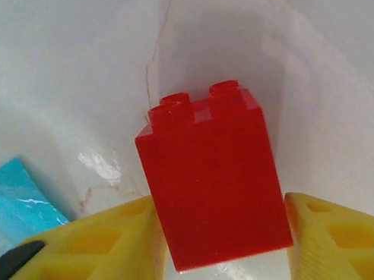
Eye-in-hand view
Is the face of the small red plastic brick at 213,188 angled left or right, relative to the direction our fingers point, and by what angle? 2° right
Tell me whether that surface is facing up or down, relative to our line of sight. down
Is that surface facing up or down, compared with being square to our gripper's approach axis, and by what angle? 16° up
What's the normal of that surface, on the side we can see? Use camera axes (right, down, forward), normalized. (-0.09, 0.30, -0.95)
